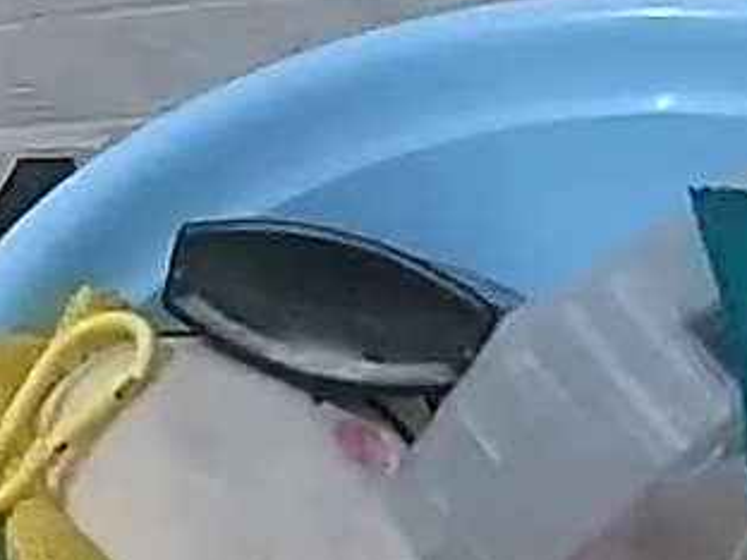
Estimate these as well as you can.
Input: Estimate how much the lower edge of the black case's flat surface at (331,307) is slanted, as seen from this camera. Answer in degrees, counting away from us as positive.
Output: -1
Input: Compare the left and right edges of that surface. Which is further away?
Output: left
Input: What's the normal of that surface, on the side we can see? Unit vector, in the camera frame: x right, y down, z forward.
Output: [-0.25, -0.04, -0.97]
